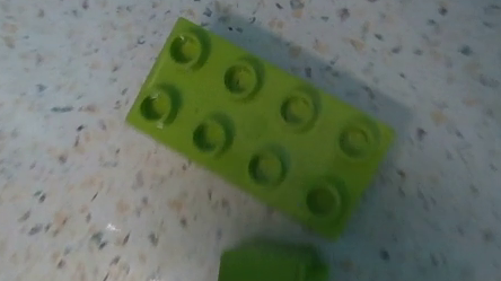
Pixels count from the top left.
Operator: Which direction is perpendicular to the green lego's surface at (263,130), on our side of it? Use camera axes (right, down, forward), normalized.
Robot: x=-0.22, y=-0.12, z=-0.97
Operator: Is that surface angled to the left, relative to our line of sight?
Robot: Yes
